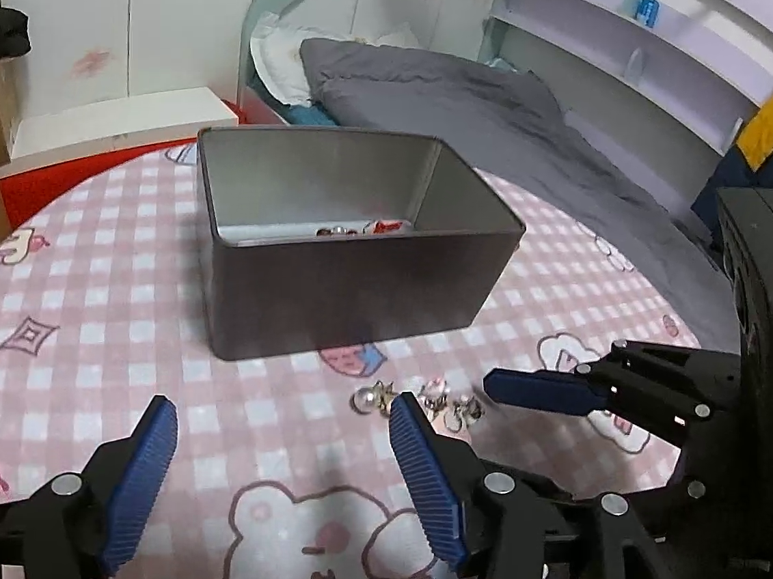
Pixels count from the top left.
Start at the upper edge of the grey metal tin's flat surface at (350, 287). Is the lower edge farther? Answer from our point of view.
Yes
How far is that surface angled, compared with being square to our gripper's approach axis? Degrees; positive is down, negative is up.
32
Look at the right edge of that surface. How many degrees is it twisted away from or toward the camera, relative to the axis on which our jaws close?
Away from the camera by 13 deg
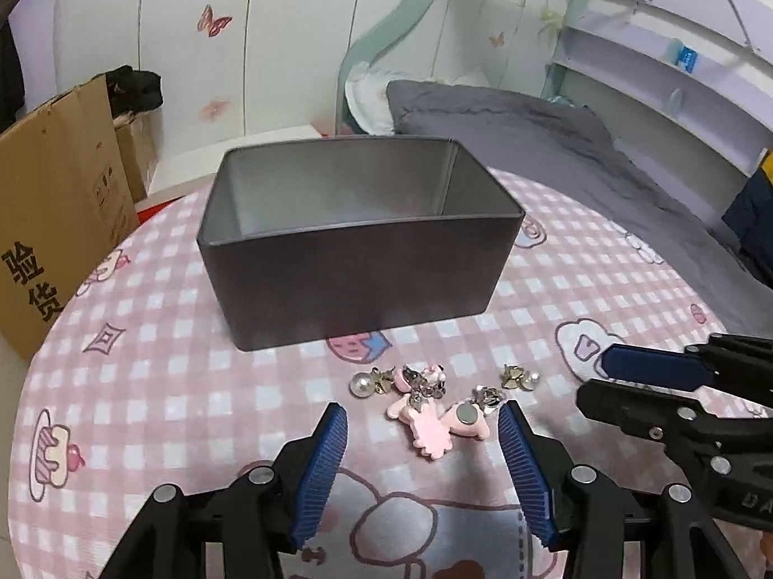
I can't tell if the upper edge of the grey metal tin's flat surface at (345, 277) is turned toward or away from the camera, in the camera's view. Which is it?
Toward the camera
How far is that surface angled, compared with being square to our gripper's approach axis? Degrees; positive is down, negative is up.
37
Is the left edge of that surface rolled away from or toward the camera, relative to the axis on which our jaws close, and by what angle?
Toward the camera by 18 deg
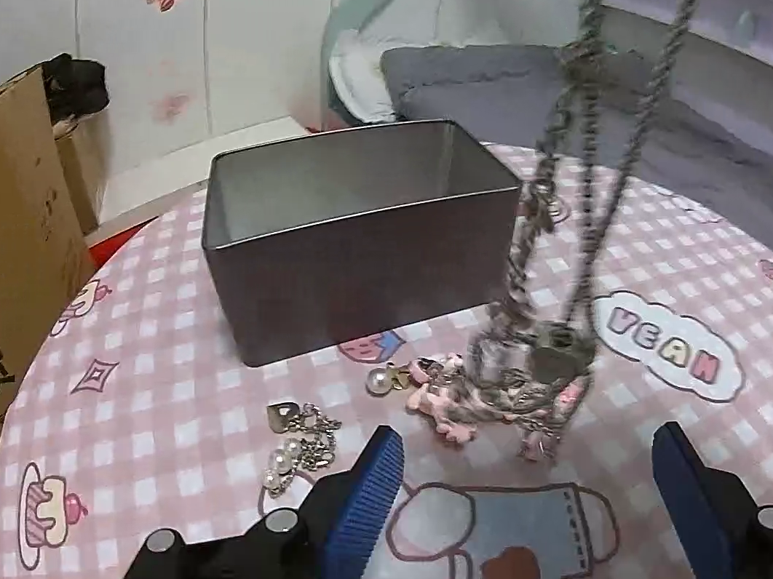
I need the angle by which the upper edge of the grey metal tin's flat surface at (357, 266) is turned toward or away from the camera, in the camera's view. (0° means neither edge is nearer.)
Toward the camera by 37 deg
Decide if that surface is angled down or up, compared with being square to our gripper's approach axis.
Down
